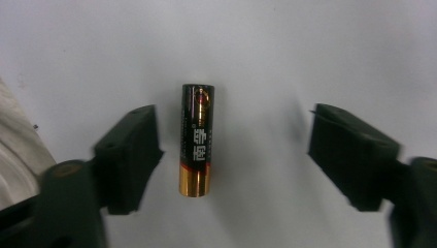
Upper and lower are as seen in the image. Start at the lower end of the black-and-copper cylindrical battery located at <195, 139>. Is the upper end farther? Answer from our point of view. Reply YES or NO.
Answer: NO
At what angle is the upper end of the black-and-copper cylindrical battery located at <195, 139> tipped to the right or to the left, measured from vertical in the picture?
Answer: To the right by 3 deg.
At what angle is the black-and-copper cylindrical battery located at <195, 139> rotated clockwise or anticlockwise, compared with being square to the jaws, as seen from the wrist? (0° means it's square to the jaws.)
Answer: Clockwise by 4 deg.
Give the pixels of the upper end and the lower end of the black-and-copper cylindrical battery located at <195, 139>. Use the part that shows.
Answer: <198, 84> and <192, 196>
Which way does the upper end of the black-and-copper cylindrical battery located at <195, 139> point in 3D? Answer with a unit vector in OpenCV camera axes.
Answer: [0.08, -0.98, -0.17]
